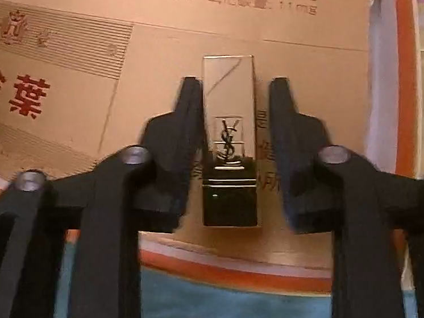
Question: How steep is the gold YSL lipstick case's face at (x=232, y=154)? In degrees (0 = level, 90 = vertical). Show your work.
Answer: Normal (right, down, forward): x=-0.13, y=-0.04, z=-0.99
Up: x=-0.13, y=-0.11, z=-0.98
Result: 4°

